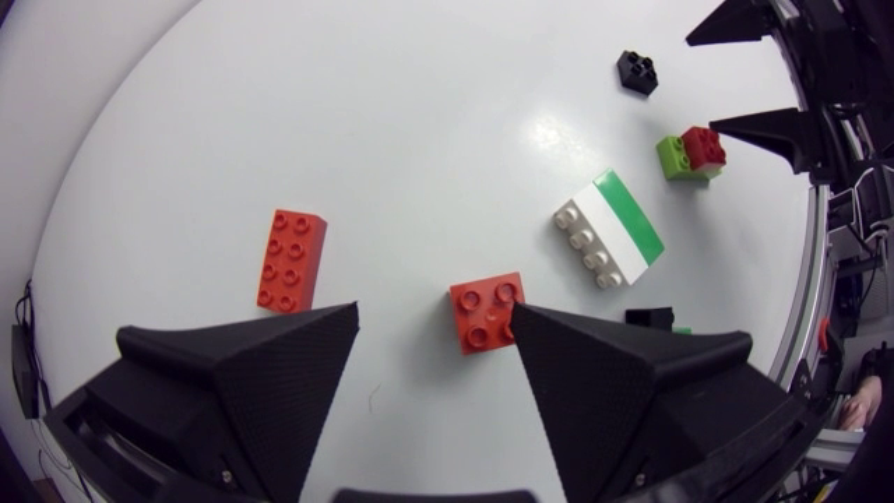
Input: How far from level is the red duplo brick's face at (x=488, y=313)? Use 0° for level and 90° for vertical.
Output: 1°
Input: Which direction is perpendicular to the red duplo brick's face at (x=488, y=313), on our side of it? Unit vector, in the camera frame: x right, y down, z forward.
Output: x=0.02, y=-0.15, z=-0.99
